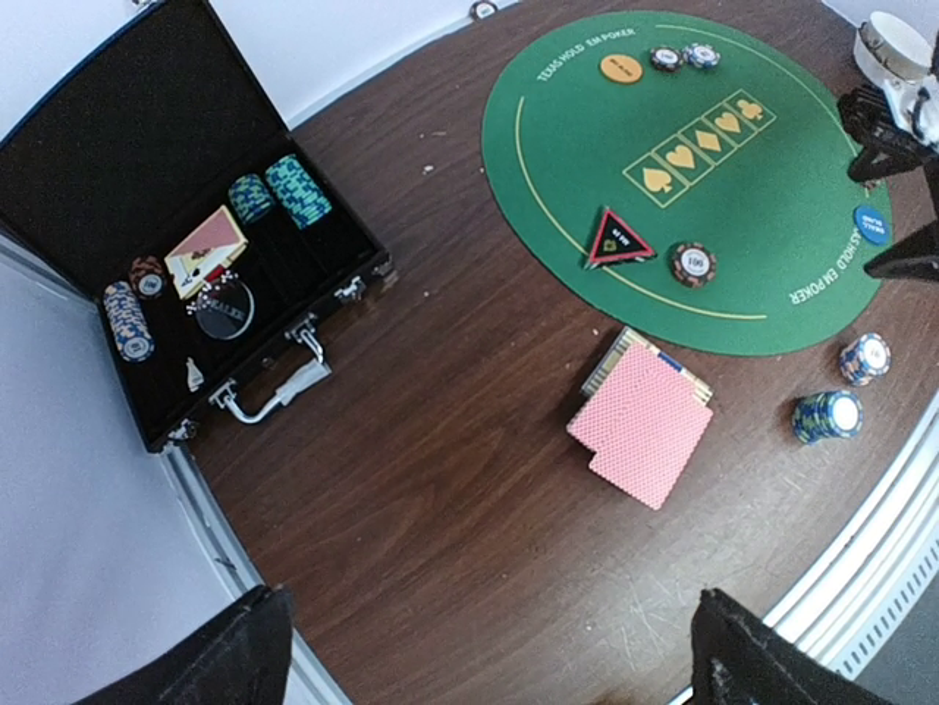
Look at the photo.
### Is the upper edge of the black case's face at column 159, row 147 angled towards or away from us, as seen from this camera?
towards

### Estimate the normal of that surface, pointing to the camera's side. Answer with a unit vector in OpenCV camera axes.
x=0.56, y=0.63, z=-0.54

